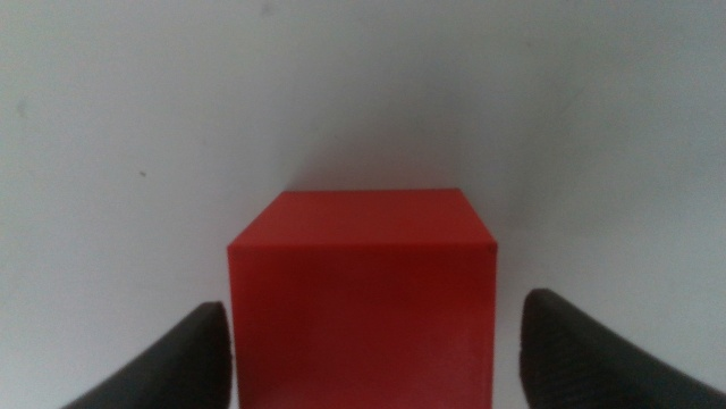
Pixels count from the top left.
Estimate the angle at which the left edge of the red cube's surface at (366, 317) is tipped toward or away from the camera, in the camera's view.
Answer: 2° away from the camera
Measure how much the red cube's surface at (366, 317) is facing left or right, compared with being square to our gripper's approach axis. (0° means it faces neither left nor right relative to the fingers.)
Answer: 2° left
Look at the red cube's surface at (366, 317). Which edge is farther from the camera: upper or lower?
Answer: The lower edge
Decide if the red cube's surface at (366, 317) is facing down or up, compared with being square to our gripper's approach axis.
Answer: Up
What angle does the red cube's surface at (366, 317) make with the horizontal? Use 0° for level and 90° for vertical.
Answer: 1°
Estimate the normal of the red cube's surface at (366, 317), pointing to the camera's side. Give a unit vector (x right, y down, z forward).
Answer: (-0.03, 0.19, -0.98)
